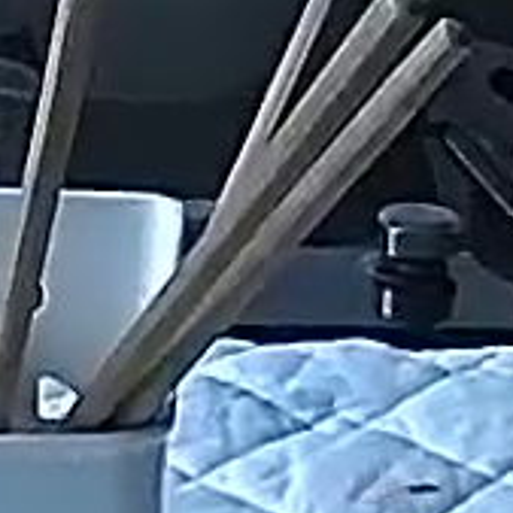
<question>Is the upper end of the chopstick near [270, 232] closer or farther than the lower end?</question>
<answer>Closer</answer>
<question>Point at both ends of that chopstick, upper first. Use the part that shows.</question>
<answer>[461, 33] and [81, 432]</answer>
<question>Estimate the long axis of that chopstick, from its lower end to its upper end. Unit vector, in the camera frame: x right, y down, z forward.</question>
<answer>(0.55, -0.58, -0.60)</answer>
